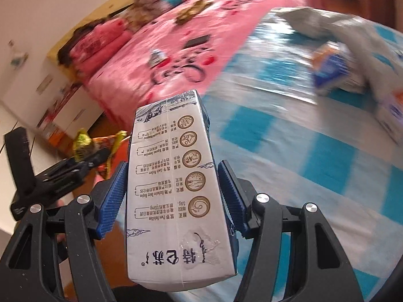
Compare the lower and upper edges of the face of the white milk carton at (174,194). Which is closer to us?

the lower edge

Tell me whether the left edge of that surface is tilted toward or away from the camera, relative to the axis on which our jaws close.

away from the camera

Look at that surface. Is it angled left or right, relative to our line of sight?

left

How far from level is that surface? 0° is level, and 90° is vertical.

10 deg

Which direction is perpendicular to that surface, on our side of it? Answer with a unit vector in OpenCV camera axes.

[-0.22, -0.46, -0.86]

